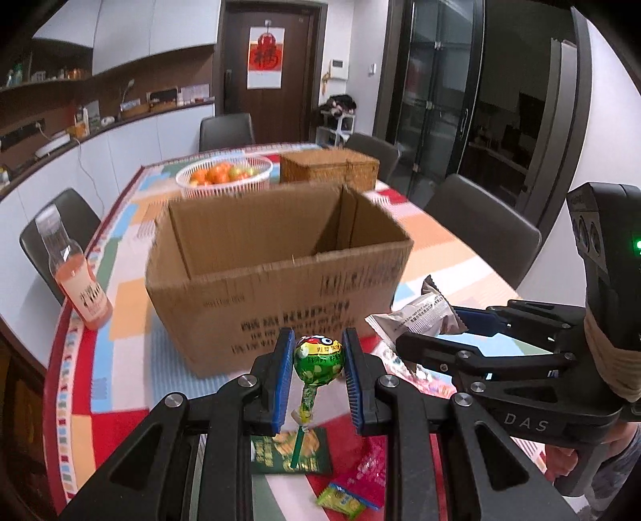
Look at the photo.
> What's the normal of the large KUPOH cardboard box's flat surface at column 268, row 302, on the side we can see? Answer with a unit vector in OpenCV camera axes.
(0.35, 0.62, -0.70)
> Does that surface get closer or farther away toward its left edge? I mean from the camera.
Closer.
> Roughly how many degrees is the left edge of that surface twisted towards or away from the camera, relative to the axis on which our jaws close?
Towards by 20 degrees.
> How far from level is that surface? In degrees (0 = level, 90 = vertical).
89 degrees.
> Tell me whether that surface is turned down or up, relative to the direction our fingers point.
Down.
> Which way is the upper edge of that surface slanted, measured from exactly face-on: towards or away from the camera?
Towards.
